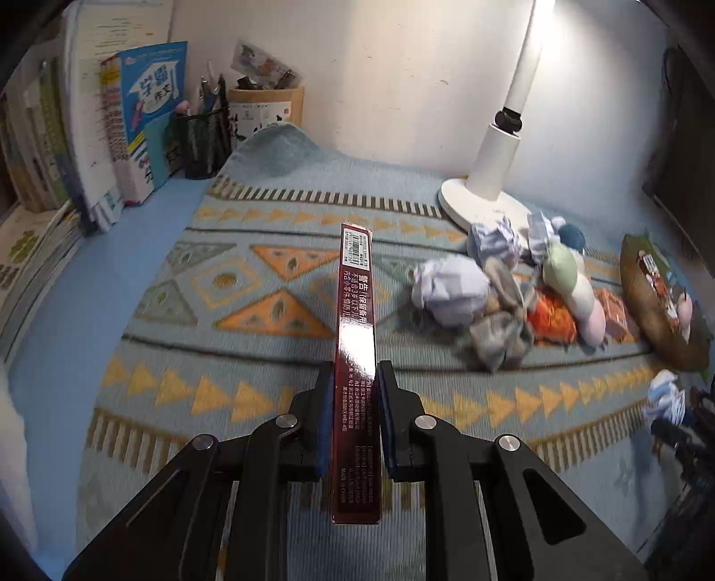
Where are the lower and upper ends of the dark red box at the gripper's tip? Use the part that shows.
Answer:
x=357, y=524 and x=354, y=224
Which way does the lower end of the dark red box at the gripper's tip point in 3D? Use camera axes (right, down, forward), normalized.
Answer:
[0.01, 0.74, -0.68]
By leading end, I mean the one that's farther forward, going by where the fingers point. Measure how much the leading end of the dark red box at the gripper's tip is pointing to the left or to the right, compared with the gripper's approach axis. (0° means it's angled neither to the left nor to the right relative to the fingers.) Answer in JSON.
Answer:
{"direction": "none", "degrees": 0}
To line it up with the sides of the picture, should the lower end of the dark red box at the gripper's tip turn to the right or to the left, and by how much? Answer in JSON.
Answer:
{"turn": "none", "degrees": 0}
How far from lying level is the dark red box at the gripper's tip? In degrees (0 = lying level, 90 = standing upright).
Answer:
1°.
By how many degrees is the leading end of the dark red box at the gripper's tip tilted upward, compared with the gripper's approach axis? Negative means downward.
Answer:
34
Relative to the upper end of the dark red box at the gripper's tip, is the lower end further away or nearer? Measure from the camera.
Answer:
Nearer.
